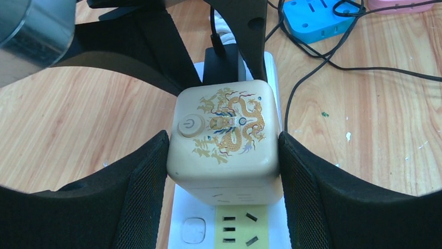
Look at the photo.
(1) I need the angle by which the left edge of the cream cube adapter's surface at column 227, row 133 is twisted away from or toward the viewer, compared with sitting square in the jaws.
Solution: 13° away
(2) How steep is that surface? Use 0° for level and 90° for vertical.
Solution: 3°
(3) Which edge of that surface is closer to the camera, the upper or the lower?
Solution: lower
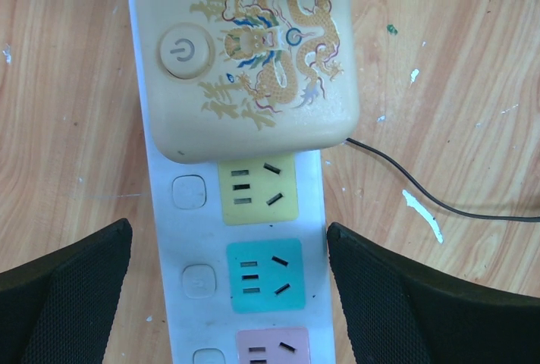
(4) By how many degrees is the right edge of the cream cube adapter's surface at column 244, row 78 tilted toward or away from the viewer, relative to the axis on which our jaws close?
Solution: 3° toward
